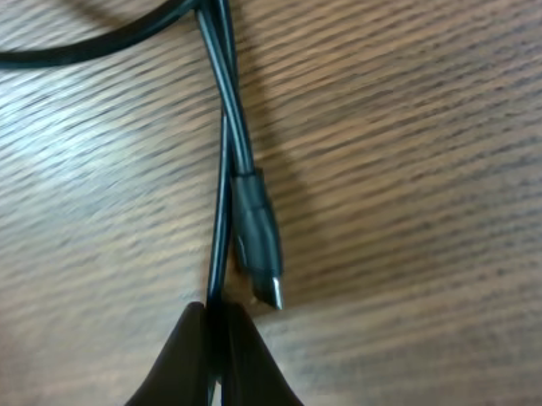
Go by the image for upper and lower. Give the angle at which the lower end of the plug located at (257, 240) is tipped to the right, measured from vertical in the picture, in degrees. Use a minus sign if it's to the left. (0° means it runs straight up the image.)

11

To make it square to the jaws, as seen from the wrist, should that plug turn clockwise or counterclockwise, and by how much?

turn it CW by 12°

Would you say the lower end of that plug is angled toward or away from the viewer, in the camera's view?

away

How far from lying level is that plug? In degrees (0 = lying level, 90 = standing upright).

2°

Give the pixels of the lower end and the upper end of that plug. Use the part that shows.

(271, 310) and (244, 173)

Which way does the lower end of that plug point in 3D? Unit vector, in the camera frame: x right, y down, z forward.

(0.16, 0.91, 0.39)

